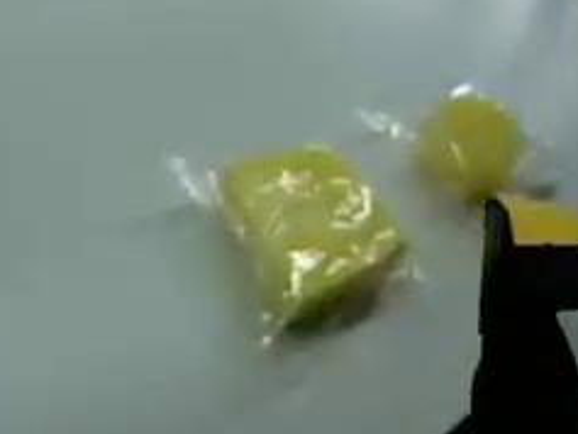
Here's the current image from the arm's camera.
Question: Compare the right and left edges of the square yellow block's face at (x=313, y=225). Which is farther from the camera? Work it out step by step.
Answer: Normal (right, down, forward): [0.26, -0.56, -0.79]
Result: right

